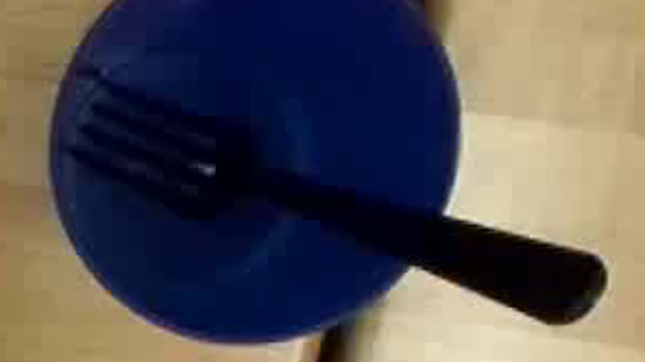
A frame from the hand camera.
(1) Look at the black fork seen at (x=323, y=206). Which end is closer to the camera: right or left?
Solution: the right end
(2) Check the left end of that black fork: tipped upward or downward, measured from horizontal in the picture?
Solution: upward
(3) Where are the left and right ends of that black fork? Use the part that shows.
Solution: (x=67, y=122) and (x=599, y=297)
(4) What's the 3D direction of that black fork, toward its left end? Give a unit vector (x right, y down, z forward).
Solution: (-0.58, -0.20, 0.79)
